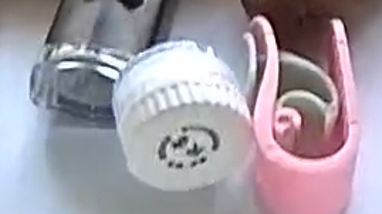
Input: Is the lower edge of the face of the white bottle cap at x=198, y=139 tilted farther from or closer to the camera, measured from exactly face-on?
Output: farther from the camera
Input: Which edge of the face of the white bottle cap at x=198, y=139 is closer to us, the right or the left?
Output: the left edge
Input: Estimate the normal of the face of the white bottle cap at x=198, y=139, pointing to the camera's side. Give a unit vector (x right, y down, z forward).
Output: [0.14, 0.66, -0.74]
